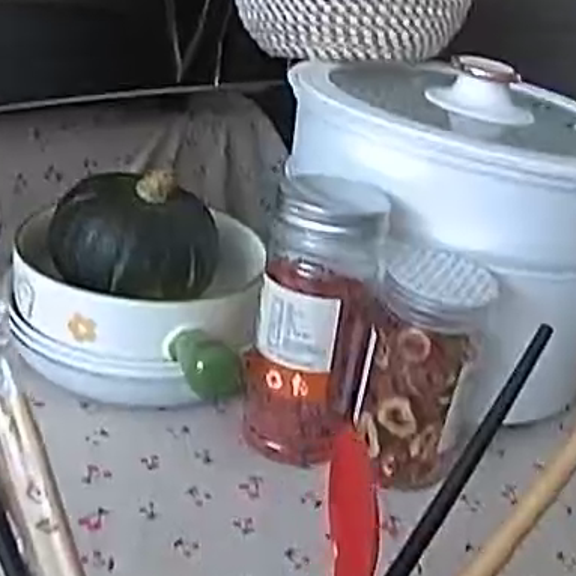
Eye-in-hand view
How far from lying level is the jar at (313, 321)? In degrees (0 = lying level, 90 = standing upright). 87 deg
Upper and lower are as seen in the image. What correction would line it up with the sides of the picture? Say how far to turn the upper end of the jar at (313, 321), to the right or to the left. turn it 11 deg left
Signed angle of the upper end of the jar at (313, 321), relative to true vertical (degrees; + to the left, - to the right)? -1
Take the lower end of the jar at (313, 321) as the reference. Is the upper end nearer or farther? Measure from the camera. nearer
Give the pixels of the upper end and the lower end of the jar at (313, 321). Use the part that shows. (339, 179) and (285, 463)
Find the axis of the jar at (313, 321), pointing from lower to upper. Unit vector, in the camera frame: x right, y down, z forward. x=0.16, y=-0.92, z=-0.37
